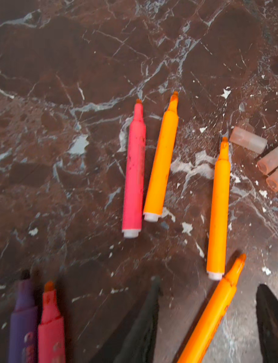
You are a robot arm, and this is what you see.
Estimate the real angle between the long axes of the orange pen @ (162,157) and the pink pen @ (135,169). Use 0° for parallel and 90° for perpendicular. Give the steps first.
Ends: upper (174,91); lower (151,222)
Axis, lower to upper (right, down, forward): x=0.20, y=-0.96, z=0.21
Other ends: upper (138,99); lower (131,238)
Other axis, lower to upper: x=0.05, y=-0.97, z=0.23
Result: 9 degrees.
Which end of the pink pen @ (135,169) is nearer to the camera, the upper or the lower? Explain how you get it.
Ends: upper (138,99); lower (131,238)
Axis, lower to upper (right, down, forward): x=0.05, y=-0.97, z=0.23
Result: The lower end.
